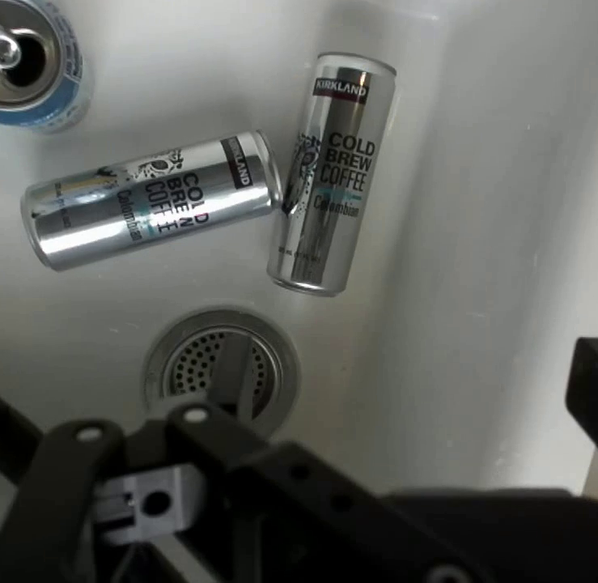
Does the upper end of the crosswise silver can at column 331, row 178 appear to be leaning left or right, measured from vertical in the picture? Right.
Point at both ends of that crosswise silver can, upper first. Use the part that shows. column 360, row 56 and column 303, row 292
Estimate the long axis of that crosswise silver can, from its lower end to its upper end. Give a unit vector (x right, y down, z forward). (0.23, -0.95, -0.21)
